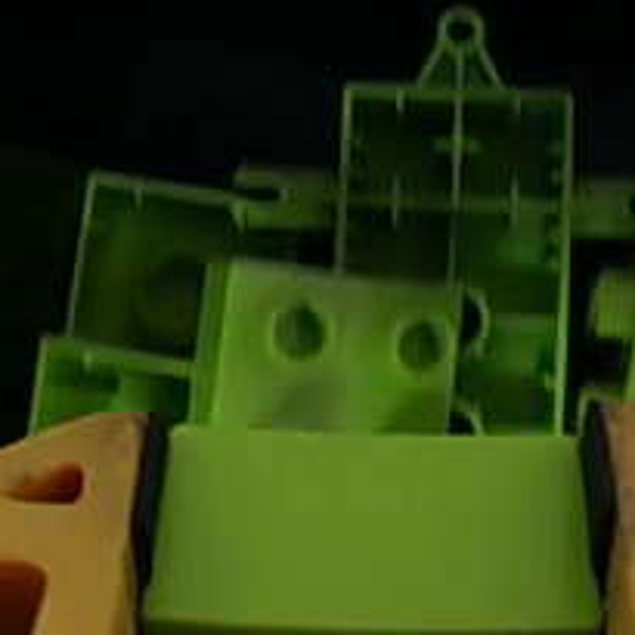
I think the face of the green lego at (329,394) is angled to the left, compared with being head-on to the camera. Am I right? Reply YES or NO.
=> NO
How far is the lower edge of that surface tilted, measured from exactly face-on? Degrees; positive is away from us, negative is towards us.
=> -2
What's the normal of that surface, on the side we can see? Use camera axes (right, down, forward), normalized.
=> (0.24, -0.09, -0.97)
